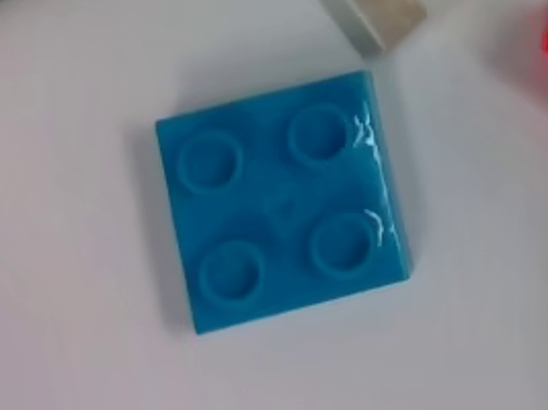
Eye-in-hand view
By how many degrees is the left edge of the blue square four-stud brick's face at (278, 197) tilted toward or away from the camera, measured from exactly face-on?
10° away.
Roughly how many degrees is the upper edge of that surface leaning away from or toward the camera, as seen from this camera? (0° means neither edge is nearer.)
2° toward.
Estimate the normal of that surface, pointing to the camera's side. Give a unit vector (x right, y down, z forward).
(-0.17, 0.05, -0.98)
